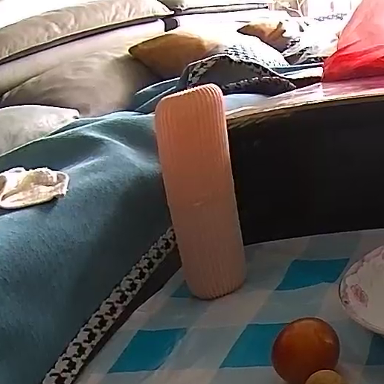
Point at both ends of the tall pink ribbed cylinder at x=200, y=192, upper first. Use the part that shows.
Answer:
x=189, y=89 and x=220, y=296
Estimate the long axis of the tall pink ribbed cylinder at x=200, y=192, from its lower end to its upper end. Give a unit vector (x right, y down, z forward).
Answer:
[-0.23, -0.95, -0.21]
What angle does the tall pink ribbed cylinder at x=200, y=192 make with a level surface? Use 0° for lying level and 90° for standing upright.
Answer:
86 degrees
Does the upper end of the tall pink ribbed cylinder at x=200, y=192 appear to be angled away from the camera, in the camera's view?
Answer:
no
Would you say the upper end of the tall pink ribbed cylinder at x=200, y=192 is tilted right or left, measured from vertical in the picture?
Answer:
left
